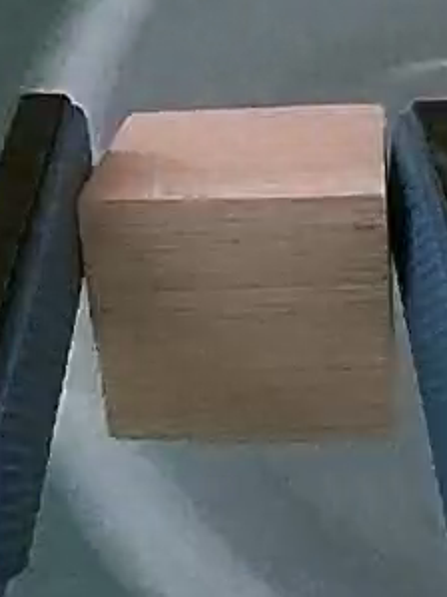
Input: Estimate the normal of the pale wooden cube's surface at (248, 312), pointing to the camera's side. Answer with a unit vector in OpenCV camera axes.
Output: x=-0.09, y=0.52, z=-0.85
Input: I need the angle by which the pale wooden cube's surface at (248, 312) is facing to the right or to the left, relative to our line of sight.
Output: to the left by 5°
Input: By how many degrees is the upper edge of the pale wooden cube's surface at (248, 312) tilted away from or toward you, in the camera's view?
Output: toward me by 32°
